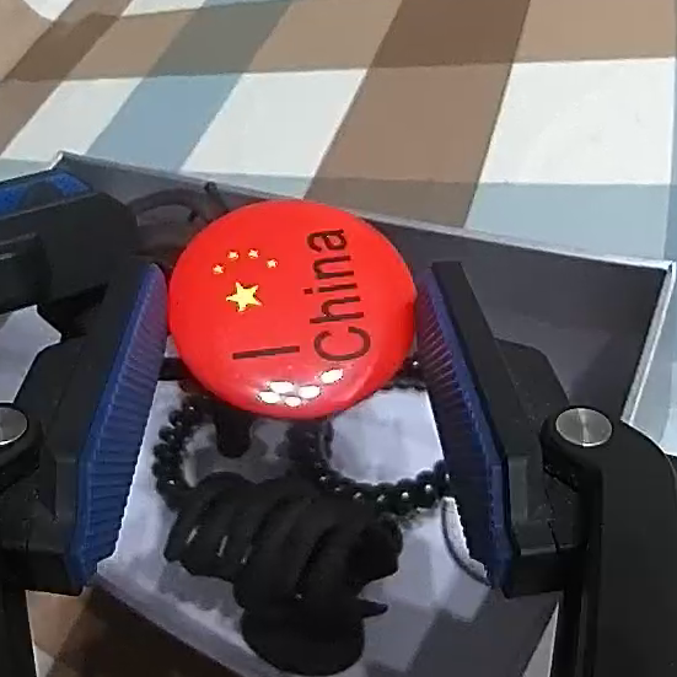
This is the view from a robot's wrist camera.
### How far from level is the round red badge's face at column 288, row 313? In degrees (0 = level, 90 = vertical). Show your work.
Normal (right, down, forward): (0.07, -0.42, -0.91)
Up: (-0.31, -0.53, -0.79)
Result: 24 deg

